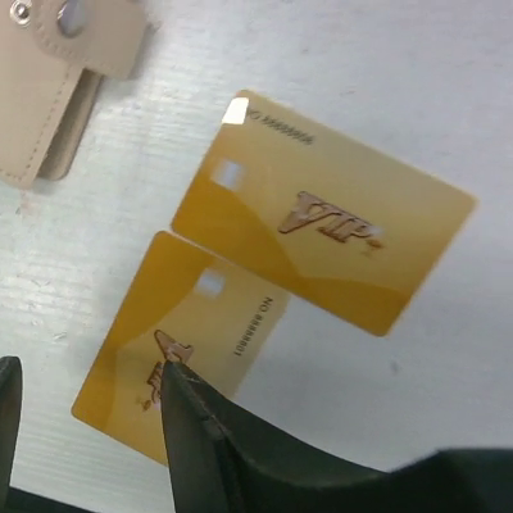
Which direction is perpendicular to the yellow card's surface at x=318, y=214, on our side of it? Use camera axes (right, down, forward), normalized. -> (0.06, 0.13, -0.99)
